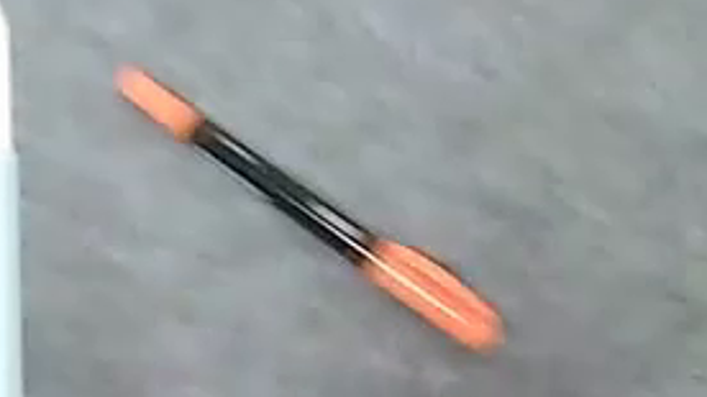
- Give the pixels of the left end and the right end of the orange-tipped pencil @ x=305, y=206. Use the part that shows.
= x=116, y=73 and x=502, y=342
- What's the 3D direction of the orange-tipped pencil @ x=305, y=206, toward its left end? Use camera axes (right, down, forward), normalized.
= [-0.80, -0.57, 0.17]
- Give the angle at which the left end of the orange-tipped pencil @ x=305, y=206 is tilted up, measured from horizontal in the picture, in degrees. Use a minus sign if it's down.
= 35
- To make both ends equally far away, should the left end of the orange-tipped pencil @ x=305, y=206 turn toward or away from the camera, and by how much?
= Turn it toward the camera by 12 deg
